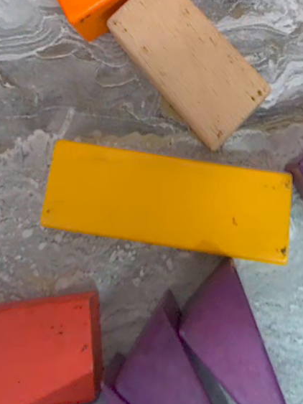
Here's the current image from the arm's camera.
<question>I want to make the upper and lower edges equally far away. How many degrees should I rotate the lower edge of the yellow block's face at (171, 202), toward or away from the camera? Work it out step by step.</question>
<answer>Normal (right, down, forward): x=-0.10, y=0.04, z=-0.99
Result: Turn it toward the camera by 3°</answer>
